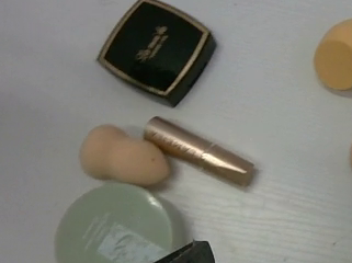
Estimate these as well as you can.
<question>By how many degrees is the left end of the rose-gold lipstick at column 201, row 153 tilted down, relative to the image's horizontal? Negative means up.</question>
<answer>-26</answer>
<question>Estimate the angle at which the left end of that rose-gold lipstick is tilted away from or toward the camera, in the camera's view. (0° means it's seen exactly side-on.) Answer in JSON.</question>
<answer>{"direction": "away", "degrees": 21}</answer>
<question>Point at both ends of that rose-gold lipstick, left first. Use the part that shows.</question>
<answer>column 145, row 126 and column 253, row 178</answer>
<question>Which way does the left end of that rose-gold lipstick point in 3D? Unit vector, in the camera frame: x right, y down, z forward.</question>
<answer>(-0.82, -0.40, 0.41)</answer>
